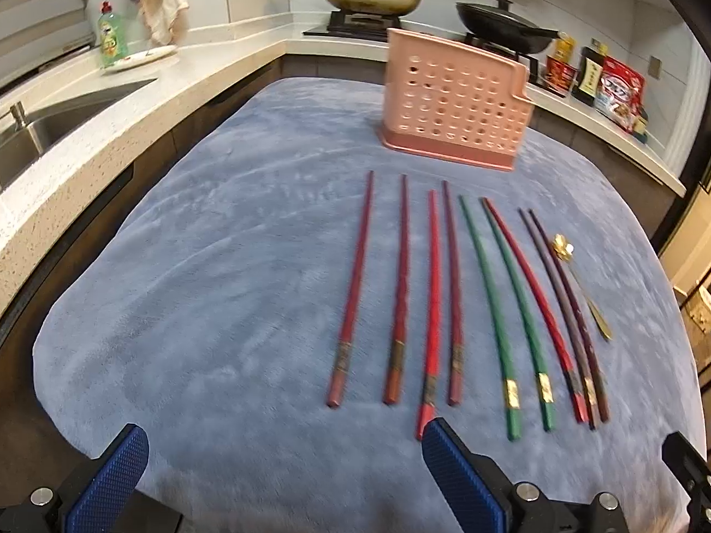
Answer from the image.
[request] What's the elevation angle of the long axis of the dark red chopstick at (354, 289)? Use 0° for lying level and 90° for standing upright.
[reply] 0°.
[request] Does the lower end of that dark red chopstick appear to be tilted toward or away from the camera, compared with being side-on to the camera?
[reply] Toward.
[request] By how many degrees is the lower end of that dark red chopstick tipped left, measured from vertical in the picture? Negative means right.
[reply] 9
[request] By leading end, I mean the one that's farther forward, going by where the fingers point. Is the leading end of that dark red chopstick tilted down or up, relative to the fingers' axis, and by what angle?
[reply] 43° up.
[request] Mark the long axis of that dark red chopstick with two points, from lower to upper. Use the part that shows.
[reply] (332, 407) and (371, 170)
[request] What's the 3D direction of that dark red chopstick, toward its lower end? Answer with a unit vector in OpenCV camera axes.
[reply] x=-0.12, y=0.71, z=-0.69
